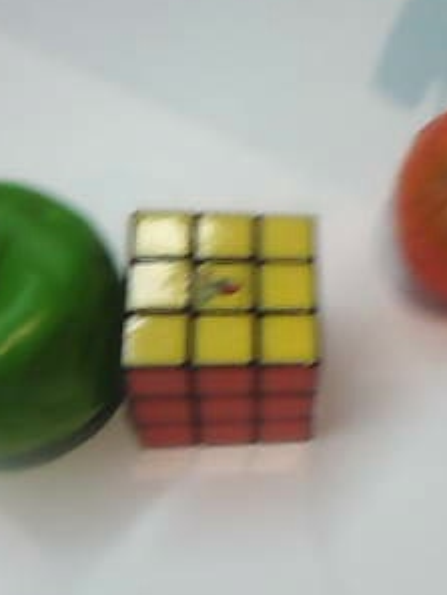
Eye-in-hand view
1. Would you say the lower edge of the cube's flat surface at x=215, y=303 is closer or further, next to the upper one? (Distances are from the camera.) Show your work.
Normal (right, down, forward): x=-0.02, y=-0.52, z=-0.85
Result: closer
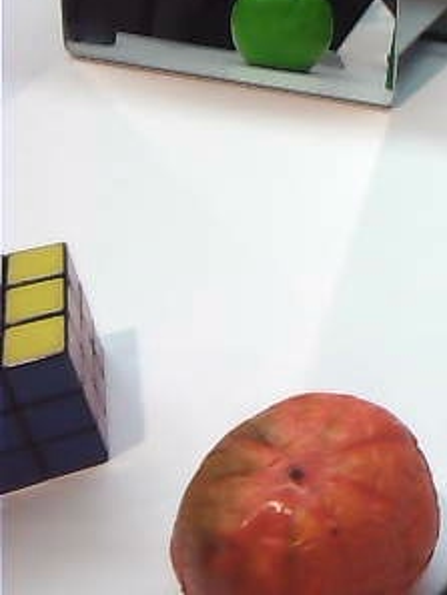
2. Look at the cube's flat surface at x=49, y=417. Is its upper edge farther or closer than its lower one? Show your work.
Normal (right, down, forward): x=0.20, y=0.67, z=-0.72
Result: closer
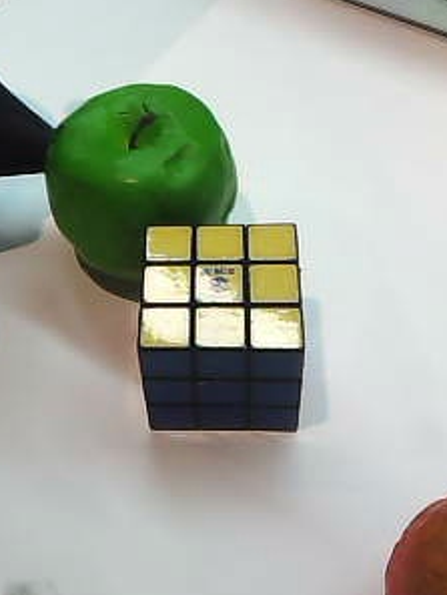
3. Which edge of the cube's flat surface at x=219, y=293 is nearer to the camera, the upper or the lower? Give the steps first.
Normal (right, down, forward): x=0.00, y=-0.58, z=-0.81
Result: lower
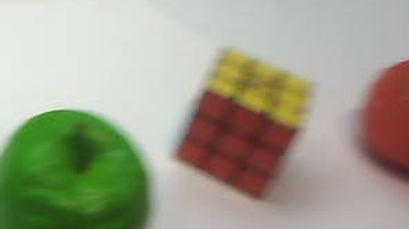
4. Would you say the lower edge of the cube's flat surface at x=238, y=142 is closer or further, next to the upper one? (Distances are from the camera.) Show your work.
Normal (right, down, forward): x=-0.16, y=0.54, z=-0.83
Result: further
